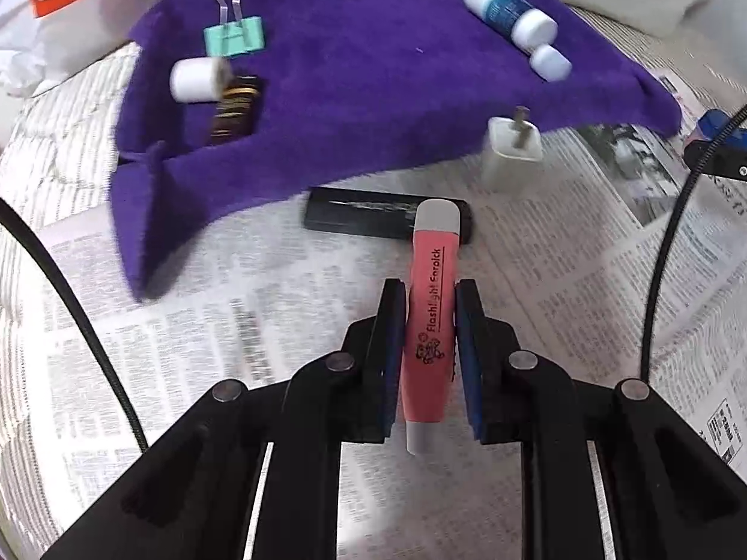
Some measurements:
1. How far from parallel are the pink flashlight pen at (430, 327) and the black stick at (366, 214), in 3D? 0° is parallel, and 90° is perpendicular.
90 degrees
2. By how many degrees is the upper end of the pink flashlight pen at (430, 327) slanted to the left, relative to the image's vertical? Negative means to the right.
-3
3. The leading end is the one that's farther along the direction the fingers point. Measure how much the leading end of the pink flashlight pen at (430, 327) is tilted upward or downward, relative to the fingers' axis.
45 degrees up
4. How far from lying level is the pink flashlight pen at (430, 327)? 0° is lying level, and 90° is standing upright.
5 degrees
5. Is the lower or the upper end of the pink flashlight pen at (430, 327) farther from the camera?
Upper
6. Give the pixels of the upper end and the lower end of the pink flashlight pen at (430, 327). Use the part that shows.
(437, 198) and (422, 454)
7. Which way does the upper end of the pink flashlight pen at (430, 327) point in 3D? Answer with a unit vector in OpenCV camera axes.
(0.11, -0.95, 0.28)
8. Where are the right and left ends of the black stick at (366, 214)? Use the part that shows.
(430, 221) and (303, 206)
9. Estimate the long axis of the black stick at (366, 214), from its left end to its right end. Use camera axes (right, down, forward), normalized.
(0.99, 0.11, -0.05)
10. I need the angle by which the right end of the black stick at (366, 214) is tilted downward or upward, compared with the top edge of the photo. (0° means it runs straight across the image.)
7 degrees down
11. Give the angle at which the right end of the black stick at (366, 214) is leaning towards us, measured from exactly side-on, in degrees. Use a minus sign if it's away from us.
5
